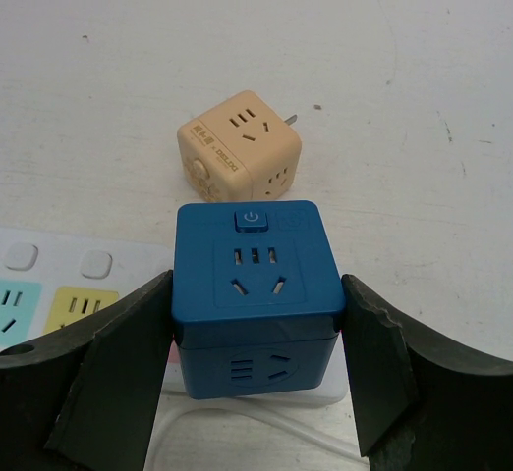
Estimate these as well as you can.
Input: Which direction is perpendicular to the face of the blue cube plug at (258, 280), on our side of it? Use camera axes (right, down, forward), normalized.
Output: [0.03, -0.68, -0.73]
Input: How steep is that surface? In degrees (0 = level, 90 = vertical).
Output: 18 degrees.
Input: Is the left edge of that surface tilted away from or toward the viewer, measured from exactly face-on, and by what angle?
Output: Toward the viewer by 3 degrees.
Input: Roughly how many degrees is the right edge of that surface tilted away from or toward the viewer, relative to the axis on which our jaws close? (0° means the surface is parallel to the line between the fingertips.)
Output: Away from the viewer by 4 degrees.
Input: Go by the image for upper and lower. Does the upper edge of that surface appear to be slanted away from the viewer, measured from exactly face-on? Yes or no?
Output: Yes.
